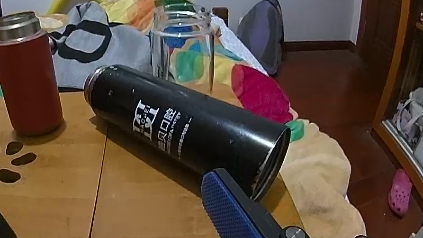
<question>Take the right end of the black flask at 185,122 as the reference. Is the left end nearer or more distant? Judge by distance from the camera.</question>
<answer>more distant</answer>
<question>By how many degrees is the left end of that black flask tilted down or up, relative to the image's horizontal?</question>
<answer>24 deg up</answer>
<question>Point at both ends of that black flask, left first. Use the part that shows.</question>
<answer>86,78 and 281,166</answer>
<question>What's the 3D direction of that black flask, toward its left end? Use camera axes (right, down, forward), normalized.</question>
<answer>[-0.83, -0.34, 0.44]</answer>
